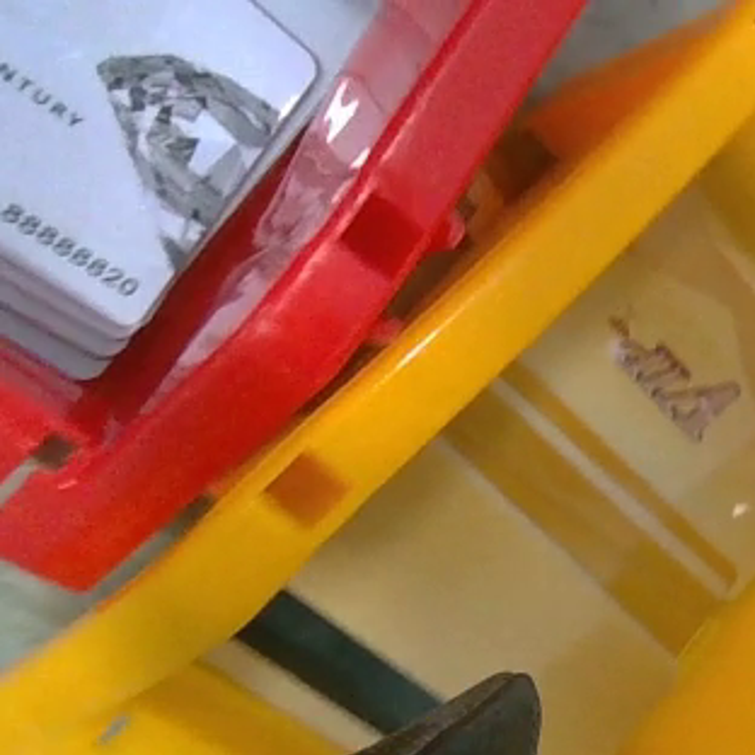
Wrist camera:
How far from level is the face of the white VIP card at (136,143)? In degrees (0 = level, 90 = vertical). 3°
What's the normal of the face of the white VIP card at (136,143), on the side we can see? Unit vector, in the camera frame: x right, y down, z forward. [0.24, -0.03, -0.97]
